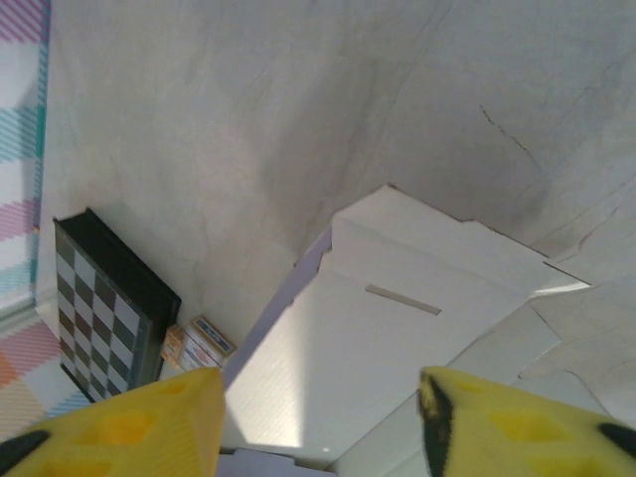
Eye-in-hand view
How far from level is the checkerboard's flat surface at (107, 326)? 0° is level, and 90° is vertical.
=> 0°
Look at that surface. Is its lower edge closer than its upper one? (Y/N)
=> N
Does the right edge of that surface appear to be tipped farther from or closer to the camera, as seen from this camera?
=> Closer
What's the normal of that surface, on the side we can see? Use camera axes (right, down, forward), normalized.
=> x=-0.53, y=0.37, z=-0.76
